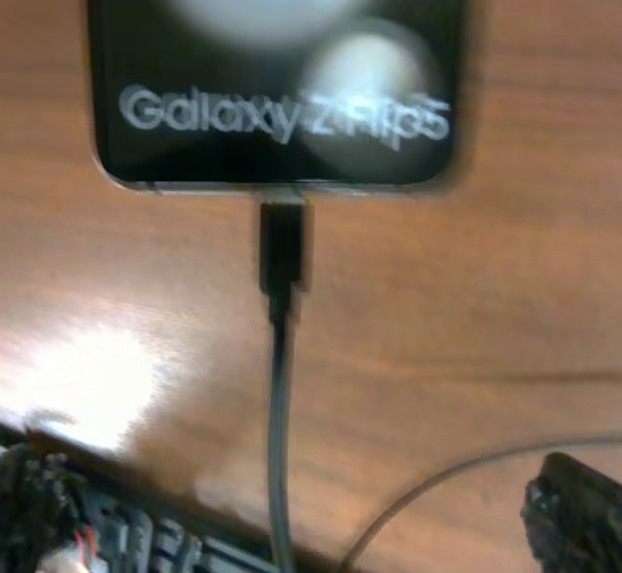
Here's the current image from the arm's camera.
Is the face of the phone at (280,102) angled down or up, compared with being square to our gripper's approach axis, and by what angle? Up by 12 degrees.
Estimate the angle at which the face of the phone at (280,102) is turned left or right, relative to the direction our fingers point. Right by 4 degrees.
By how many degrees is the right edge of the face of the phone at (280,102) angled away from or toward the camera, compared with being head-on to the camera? Away from the camera by 2 degrees.
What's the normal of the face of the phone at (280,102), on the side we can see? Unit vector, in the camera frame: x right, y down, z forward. x=0.09, y=0.21, z=-0.97
